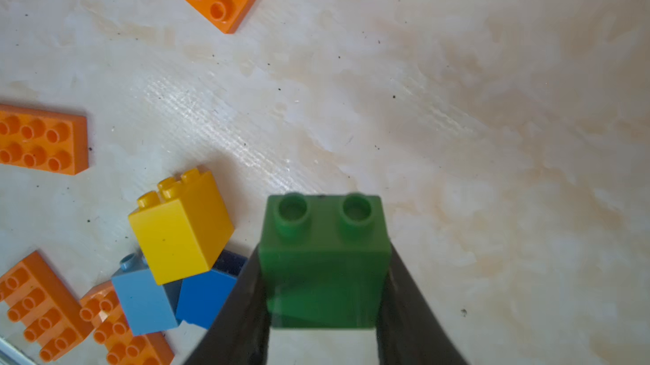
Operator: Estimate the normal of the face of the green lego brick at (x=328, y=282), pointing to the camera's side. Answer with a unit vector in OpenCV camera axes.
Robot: x=-0.01, y=0.65, z=-0.76
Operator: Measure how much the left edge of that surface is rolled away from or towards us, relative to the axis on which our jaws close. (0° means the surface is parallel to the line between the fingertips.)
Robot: Away from us by 1°.
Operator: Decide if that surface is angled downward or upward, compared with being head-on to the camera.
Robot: Downward.
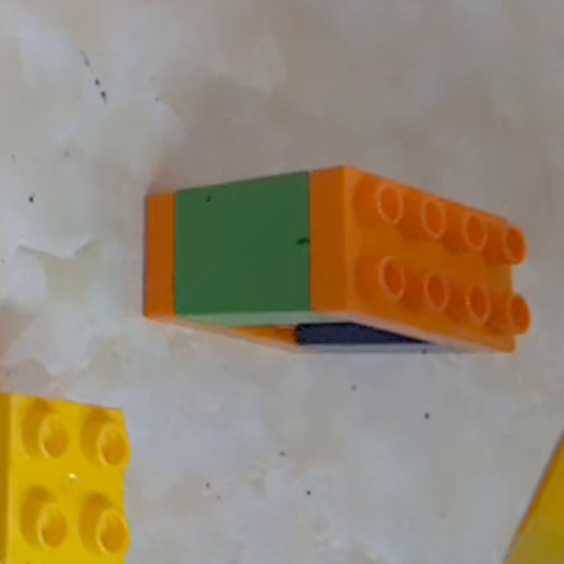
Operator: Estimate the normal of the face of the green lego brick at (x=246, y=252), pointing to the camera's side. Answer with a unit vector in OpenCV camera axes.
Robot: x=-0.61, y=-0.15, z=-0.78
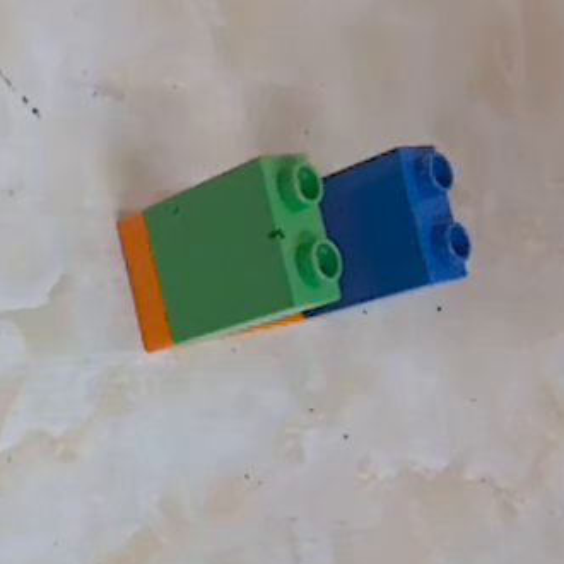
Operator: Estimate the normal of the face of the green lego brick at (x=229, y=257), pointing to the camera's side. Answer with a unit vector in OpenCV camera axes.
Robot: x=-0.66, y=0.13, z=-0.74
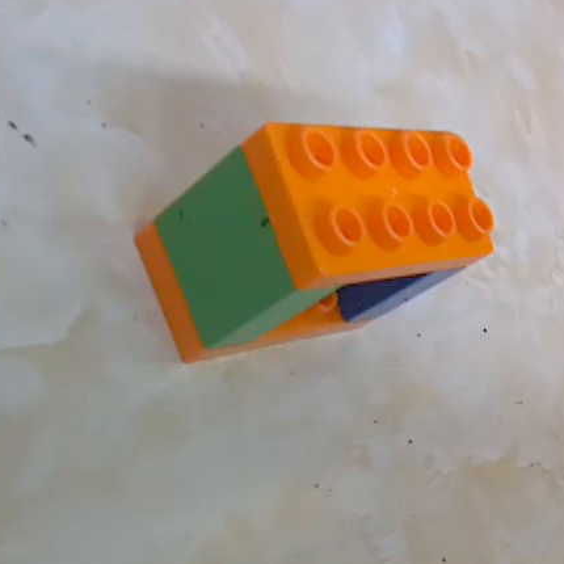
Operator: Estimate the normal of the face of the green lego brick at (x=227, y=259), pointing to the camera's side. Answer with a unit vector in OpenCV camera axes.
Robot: x=-0.76, y=0.14, z=-0.64
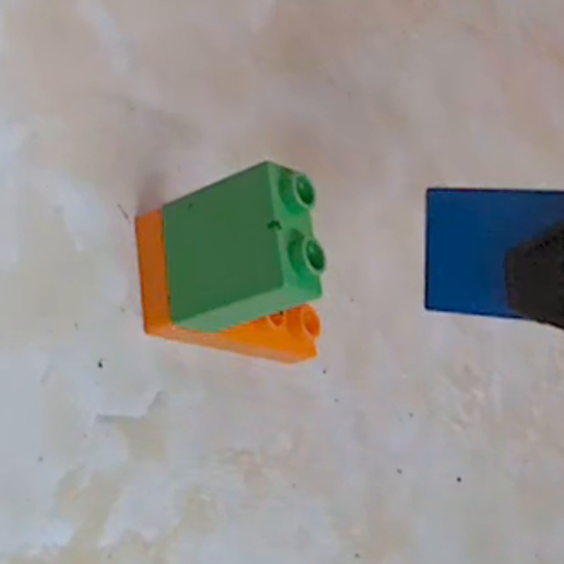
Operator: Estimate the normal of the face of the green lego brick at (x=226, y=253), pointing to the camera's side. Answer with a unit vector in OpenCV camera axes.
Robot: x=-0.63, y=-0.09, z=-0.77
